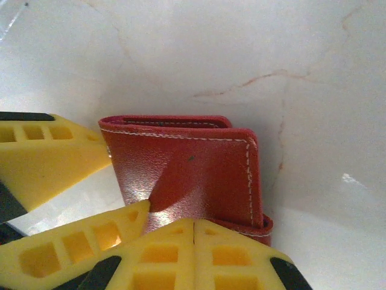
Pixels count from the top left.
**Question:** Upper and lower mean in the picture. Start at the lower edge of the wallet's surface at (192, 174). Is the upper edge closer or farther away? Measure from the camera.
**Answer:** Closer.

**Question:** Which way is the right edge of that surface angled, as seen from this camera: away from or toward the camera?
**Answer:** Toward the camera.

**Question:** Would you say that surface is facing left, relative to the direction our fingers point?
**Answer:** Yes.

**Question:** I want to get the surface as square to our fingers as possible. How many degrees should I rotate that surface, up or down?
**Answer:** 0°.

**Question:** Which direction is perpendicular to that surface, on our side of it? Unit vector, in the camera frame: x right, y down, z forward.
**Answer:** (-0.51, 0.39, -0.77)

